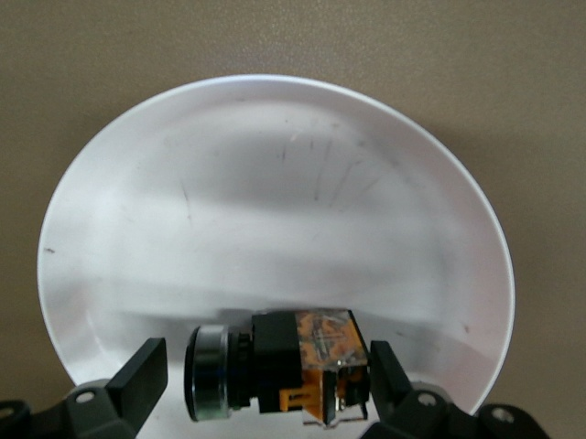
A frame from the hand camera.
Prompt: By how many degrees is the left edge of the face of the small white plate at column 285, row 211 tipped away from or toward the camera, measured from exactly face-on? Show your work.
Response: Normal (right, down, forward): x=-0.07, y=0.32, z=-0.94
Result: Away by 6°.

